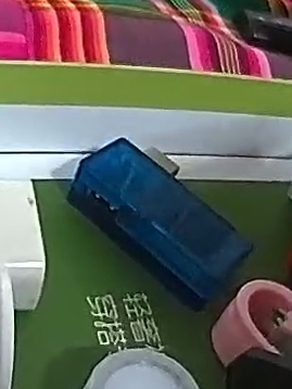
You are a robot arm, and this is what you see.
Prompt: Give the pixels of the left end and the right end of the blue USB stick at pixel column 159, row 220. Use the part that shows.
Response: column 86, row 153 and column 230, row 289

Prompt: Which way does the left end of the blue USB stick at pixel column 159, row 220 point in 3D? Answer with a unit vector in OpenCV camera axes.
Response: (-0.71, -0.65, 0.28)

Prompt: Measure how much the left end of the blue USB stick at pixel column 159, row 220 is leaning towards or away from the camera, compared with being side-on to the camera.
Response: away from the camera by 14°

